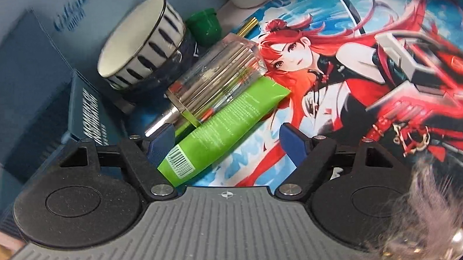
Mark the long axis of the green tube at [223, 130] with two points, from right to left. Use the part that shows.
[280, 80] and [165, 177]

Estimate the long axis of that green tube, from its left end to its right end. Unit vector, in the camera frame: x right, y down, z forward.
(0.75, -0.65, 0.10)

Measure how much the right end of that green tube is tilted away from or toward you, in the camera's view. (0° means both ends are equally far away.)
4 degrees away.

